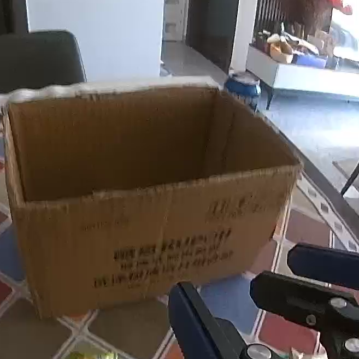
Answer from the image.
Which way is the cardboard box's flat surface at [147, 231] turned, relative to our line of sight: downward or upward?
down

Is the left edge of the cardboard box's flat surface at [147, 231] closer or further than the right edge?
closer

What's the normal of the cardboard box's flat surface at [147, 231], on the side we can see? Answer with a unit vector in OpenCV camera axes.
x=0.39, y=0.63, z=-0.67

